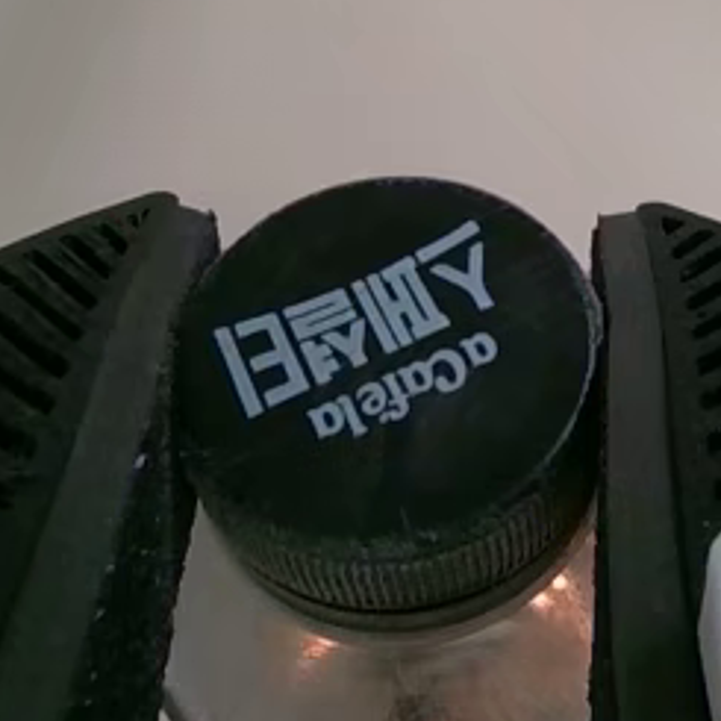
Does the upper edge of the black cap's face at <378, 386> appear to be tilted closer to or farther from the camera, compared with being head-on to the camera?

farther from the camera

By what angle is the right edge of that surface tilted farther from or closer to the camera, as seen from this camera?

8° closer to the camera

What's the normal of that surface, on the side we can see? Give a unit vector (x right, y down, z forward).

(-0.13, -0.45, -0.88)

